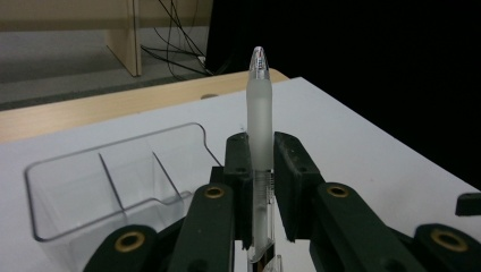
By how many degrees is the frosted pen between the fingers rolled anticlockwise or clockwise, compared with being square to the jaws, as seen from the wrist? 1 deg anticlockwise
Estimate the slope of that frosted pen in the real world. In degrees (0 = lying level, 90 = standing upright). 38 deg
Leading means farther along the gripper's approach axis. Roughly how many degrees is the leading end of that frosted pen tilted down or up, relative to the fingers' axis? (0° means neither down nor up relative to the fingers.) 62 deg up
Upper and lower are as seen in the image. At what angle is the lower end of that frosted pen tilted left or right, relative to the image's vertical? 2 deg right
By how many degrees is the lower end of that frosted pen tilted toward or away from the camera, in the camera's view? 8 deg toward the camera
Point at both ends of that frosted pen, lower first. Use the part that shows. column 264, row 262 and column 258, row 46
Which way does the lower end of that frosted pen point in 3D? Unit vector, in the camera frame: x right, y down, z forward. x=0.01, y=0.98, z=-0.19
